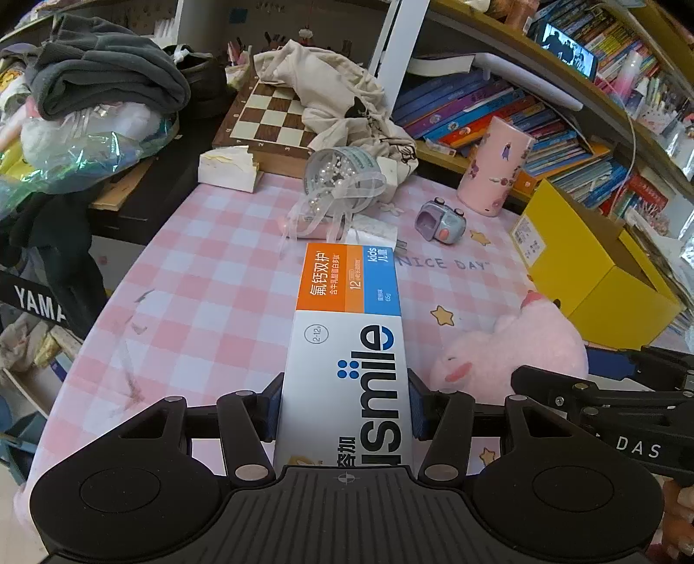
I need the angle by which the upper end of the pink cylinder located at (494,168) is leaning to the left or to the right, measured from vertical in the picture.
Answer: 27 degrees right.
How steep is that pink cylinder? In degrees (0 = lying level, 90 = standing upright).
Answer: 89 degrees.
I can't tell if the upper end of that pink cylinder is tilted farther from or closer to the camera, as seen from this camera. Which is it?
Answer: Closer.
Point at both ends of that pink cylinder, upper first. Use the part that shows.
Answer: (515,126) and (473,210)
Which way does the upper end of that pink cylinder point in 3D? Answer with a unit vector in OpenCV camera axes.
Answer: (0.24, -0.71, -0.66)
